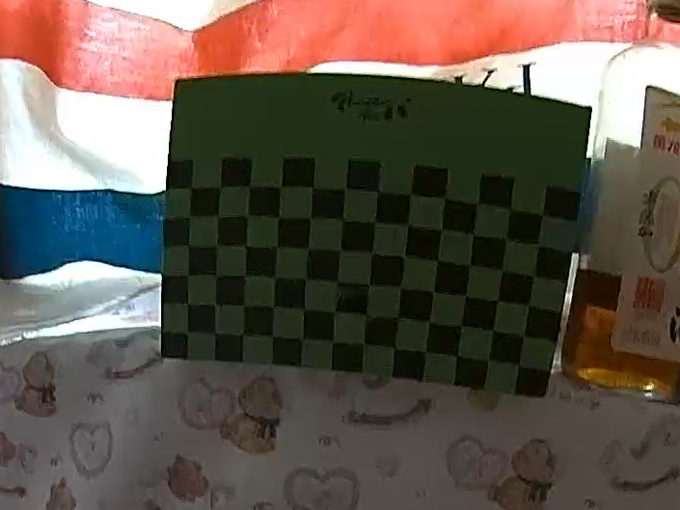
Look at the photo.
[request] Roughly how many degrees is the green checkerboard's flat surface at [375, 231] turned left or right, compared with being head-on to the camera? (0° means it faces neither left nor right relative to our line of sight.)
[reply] 5 degrees left
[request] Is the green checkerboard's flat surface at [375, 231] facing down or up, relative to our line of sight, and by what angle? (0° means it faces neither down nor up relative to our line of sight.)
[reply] 0 degrees
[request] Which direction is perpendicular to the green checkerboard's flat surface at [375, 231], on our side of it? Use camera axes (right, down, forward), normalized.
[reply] (-0.15, 0.05, -0.99)
